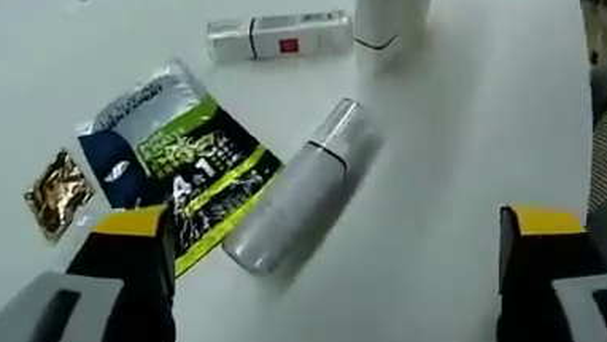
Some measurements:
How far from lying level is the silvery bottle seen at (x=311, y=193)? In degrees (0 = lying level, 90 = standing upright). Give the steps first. Ends: upper (x=372, y=111); lower (x=248, y=271)
Axis, lower to upper (right, down, forward): x=0.59, y=-0.74, z=0.32
Up: x=-0.09, y=-0.42, z=-0.90
Result: 2 deg
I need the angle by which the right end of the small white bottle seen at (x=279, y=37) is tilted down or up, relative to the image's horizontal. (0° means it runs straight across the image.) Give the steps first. Ends: right (x=351, y=30); left (x=207, y=46)
Result: 6 deg up
